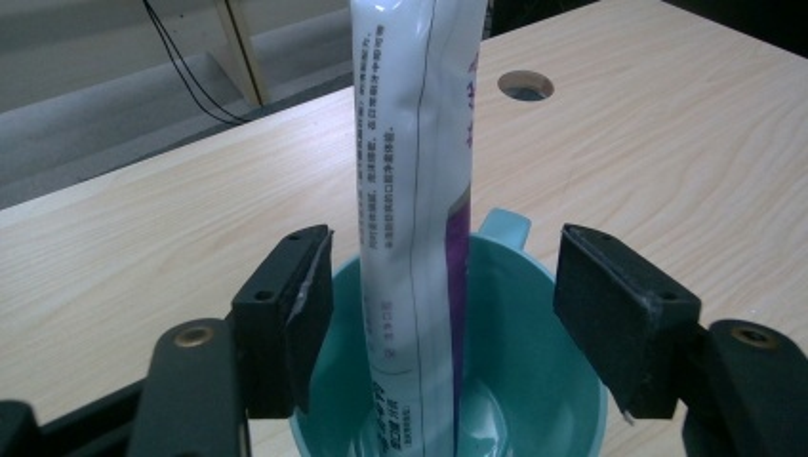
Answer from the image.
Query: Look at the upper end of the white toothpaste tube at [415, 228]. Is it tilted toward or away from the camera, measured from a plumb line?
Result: away
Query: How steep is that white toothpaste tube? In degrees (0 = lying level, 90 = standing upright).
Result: 59°
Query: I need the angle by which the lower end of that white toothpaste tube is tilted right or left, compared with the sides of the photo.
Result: 1° right
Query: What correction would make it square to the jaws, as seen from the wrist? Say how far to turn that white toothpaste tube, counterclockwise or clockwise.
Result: turn it 1° clockwise
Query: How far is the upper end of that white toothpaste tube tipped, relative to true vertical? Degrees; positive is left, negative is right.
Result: 1
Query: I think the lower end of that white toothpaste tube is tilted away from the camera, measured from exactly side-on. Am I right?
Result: yes
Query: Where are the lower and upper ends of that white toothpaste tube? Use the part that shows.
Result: [417, 455] and [412, 0]
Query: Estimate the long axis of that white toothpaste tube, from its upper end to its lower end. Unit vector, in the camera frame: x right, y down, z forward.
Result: x=0.02, y=0.94, z=0.34
